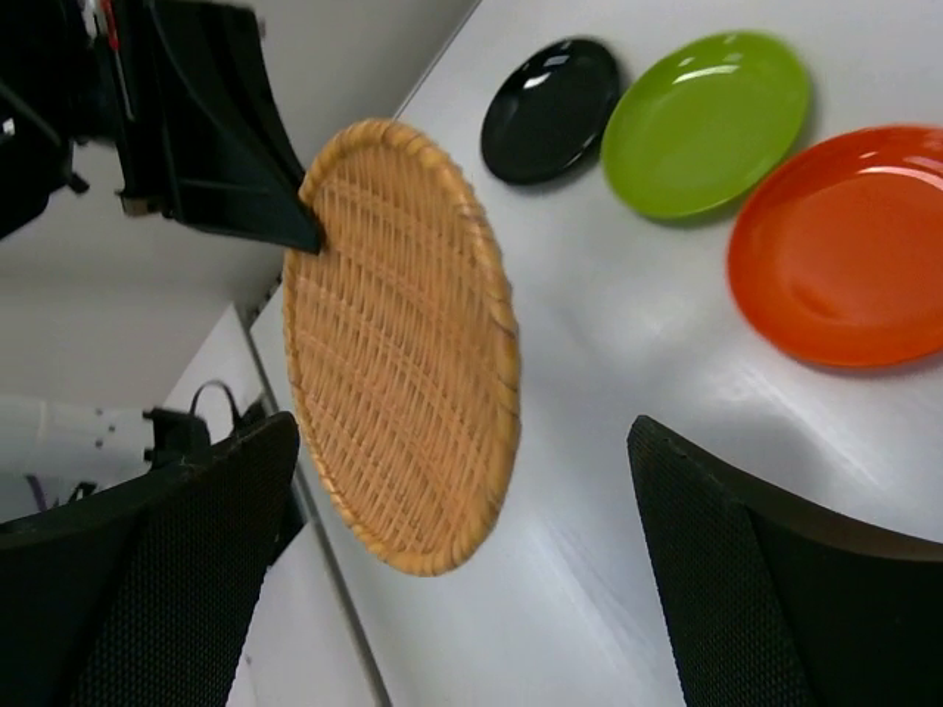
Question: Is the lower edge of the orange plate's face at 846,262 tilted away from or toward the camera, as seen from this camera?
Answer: toward

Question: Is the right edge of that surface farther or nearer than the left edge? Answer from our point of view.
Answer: nearer

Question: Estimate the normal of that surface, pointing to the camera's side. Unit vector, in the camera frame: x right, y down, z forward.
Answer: (-0.63, -0.28, -0.73)

